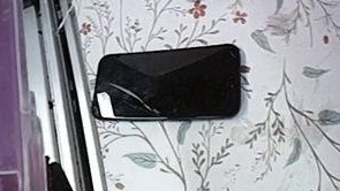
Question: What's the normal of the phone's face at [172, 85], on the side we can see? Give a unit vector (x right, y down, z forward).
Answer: (-0.22, -0.29, -0.93)

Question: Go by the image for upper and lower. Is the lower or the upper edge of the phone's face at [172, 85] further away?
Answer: the upper edge

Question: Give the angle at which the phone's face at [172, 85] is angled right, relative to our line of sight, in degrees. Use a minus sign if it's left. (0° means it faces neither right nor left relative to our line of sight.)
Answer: -13

